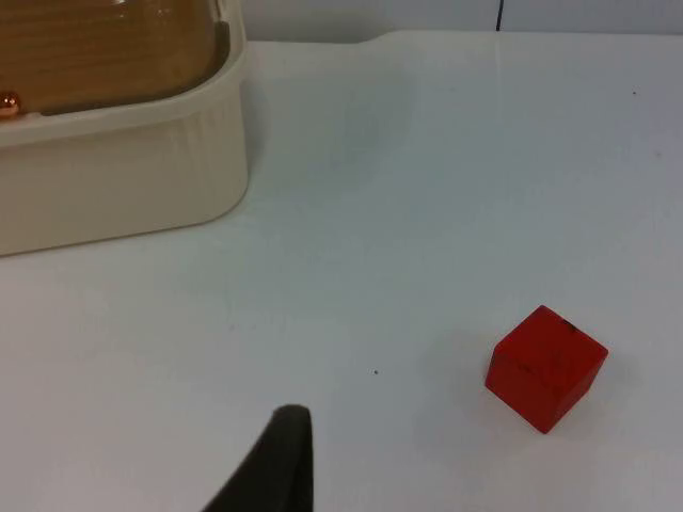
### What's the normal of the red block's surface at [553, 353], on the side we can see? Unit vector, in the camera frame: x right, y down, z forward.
[-0.07, -0.66, -0.75]

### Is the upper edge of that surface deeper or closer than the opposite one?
deeper

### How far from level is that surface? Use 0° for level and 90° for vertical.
2 degrees

